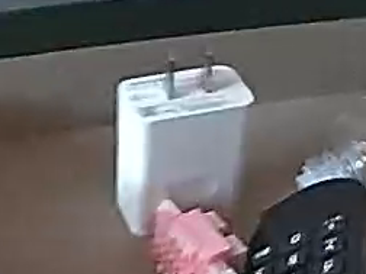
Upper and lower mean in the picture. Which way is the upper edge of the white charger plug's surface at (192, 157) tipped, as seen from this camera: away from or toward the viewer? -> toward
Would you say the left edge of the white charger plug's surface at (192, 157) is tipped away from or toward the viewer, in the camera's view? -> toward
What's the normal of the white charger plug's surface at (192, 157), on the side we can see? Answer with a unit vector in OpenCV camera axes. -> [0.31, 0.53, -0.79]
